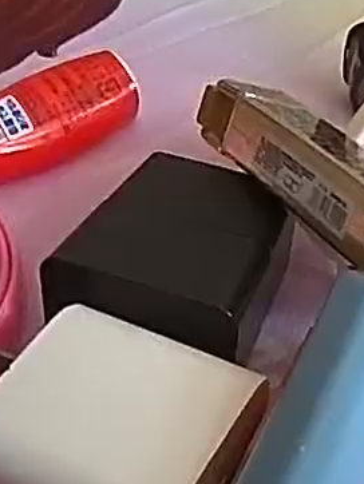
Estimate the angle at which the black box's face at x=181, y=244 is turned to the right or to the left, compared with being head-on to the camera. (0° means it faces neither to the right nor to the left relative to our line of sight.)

4 deg right

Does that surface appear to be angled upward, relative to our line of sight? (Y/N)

Y

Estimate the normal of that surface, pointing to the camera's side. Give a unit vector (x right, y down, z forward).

[0.04, -0.81, -0.58]

